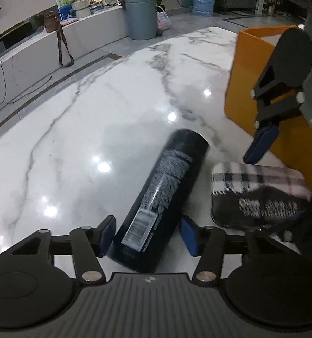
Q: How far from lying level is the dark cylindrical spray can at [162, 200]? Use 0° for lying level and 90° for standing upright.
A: 0°
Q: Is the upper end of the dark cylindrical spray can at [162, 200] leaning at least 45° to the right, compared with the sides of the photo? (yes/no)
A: No
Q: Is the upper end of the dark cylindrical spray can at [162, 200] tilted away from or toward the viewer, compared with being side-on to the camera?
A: Away
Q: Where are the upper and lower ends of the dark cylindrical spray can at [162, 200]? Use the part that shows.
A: [195, 131] and [127, 267]
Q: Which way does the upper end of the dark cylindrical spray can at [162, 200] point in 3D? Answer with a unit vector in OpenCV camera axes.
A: [0.43, -0.78, 0.45]
